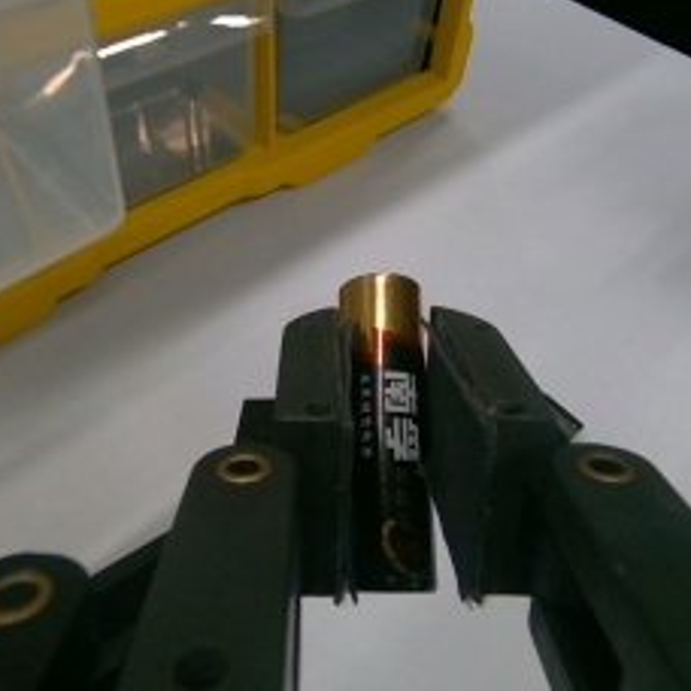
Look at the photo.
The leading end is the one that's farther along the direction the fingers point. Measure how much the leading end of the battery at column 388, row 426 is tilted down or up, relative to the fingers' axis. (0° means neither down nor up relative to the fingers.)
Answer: up by 56 degrees
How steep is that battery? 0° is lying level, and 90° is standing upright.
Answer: 23 degrees
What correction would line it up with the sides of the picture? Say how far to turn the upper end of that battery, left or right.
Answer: turn it right by 2 degrees
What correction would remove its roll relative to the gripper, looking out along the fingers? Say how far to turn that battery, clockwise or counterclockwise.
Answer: turn it clockwise by 1 degree
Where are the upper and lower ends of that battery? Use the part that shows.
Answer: column 382, row 273 and column 394, row 589
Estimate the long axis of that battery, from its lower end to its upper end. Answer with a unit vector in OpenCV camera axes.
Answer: x=-0.02, y=-0.97, z=0.23
